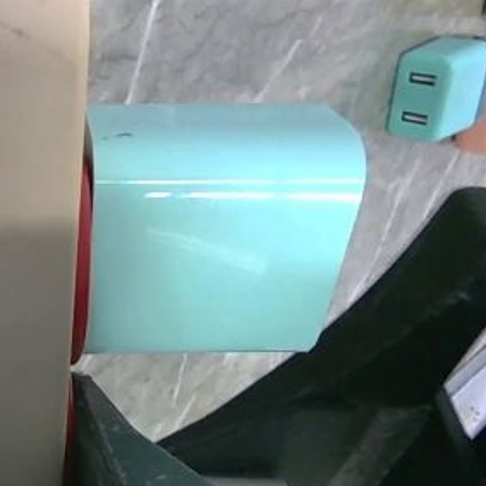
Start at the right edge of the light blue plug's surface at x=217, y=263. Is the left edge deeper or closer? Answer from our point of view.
closer
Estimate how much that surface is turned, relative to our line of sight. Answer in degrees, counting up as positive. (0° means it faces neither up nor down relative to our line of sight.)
-32
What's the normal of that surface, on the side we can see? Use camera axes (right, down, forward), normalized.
(0.28, 0.49, -0.82)
